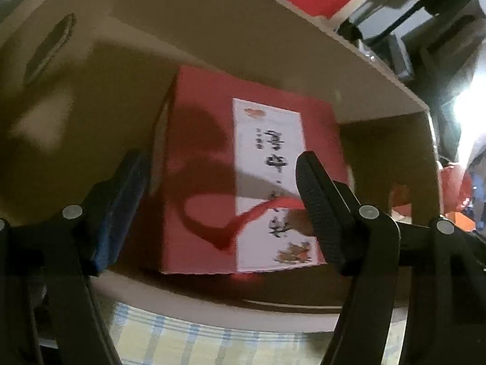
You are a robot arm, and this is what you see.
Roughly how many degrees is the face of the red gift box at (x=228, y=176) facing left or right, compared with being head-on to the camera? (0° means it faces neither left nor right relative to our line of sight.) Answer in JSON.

{"direction": "right", "degrees": 23}

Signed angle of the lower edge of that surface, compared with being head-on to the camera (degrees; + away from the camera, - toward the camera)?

-20

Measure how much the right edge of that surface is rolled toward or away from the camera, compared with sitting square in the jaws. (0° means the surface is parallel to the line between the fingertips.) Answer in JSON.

{"direction": "away", "degrees": 20}

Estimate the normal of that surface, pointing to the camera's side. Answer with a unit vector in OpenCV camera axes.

(0.41, -0.30, -0.86)

